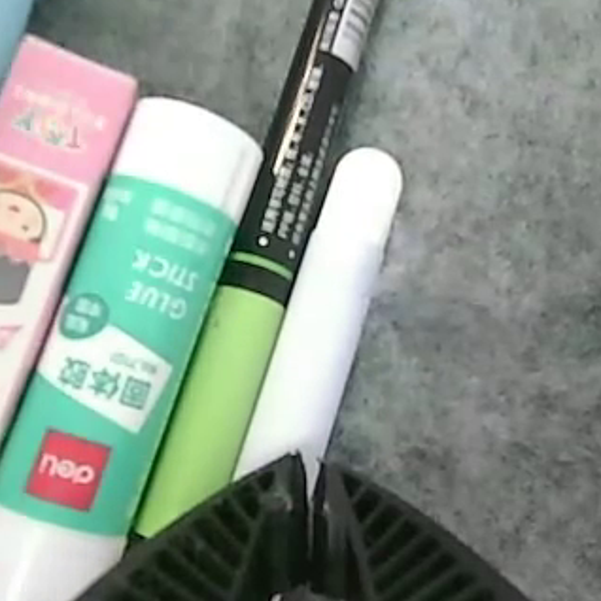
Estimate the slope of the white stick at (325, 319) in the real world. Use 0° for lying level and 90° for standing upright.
3 degrees

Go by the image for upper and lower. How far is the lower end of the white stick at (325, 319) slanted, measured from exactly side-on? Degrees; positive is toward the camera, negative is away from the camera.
6

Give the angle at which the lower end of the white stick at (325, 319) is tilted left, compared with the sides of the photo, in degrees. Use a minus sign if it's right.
17

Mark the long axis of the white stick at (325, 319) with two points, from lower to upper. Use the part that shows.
(273, 488) and (377, 149)

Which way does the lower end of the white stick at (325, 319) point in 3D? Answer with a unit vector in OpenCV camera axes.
x=-0.30, y=0.95, z=-0.12

